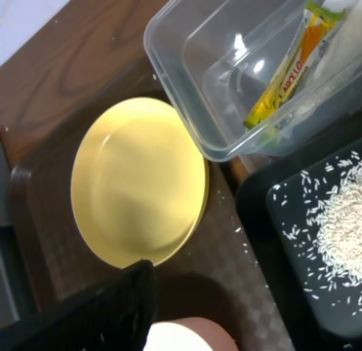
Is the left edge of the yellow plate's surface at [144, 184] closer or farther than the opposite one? Farther
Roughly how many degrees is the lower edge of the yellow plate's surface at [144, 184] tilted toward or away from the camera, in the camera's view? 3 deg toward
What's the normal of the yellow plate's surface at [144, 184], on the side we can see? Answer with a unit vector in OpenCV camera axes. (-0.64, -0.06, -0.77)
